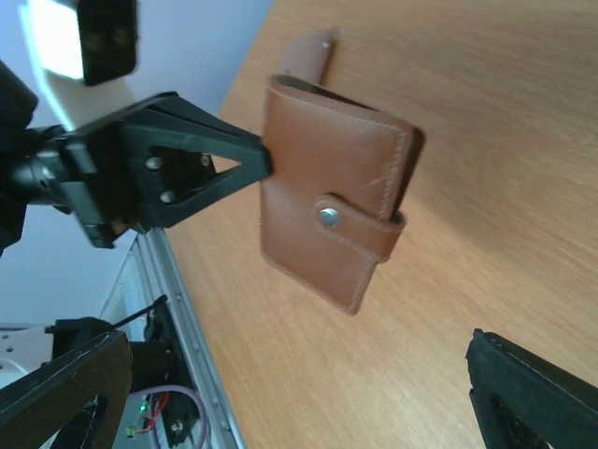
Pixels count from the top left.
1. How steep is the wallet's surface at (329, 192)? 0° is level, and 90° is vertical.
35°
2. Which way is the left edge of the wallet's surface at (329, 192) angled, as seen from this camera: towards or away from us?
Away from us
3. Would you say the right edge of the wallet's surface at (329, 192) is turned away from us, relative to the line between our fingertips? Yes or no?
No
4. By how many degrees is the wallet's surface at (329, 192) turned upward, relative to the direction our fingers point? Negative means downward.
-1
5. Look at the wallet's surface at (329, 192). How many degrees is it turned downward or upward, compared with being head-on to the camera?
21° downward
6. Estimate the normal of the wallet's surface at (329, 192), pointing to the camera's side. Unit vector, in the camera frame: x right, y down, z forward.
x=-0.63, y=0.35, z=-0.70
